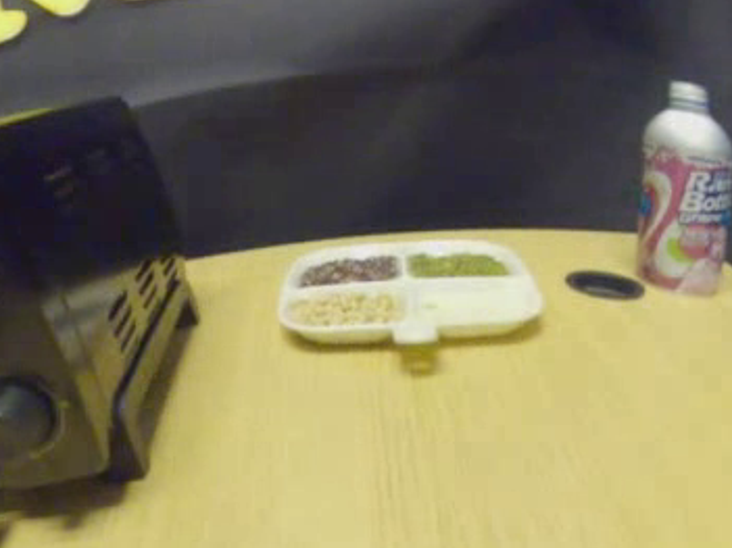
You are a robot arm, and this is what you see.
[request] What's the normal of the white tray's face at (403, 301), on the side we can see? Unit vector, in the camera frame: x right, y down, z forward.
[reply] (-0.11, -0.93, -0.35)
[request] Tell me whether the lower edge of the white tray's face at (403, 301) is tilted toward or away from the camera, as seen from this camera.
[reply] toward
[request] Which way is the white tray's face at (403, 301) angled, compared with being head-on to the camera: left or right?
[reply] left
